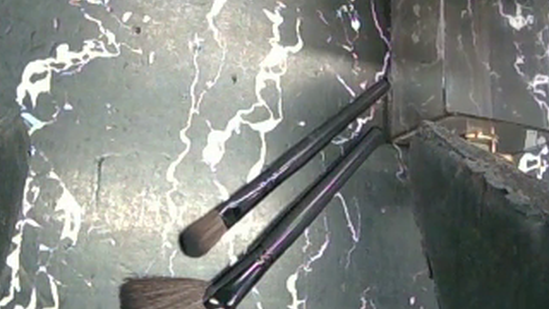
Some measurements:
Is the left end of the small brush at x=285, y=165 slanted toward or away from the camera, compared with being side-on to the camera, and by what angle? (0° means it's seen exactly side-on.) Toward by 24 degrees
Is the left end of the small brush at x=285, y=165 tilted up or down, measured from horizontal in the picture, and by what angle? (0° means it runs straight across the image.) Down by 39 degrees
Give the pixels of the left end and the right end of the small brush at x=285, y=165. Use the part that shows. x=182, y=250 and x=388, y=81
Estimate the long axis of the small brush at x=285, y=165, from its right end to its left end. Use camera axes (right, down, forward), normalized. [-0.72, 0.57, -0.40]
